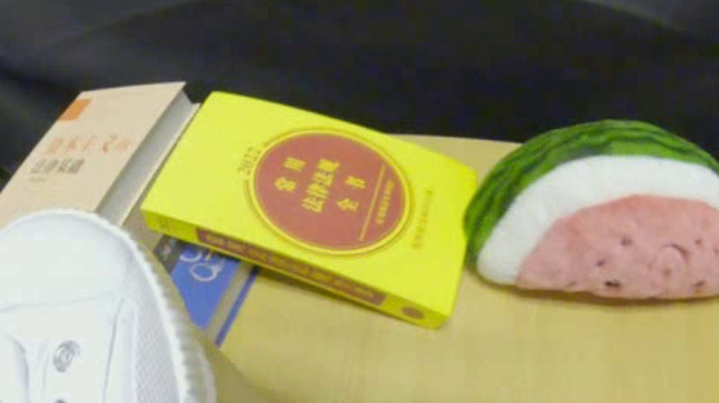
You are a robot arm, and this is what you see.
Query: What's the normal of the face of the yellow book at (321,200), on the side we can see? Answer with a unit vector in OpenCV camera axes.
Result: x=0.20, y=-0.56, z=-0.81
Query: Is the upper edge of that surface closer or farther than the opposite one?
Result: farther
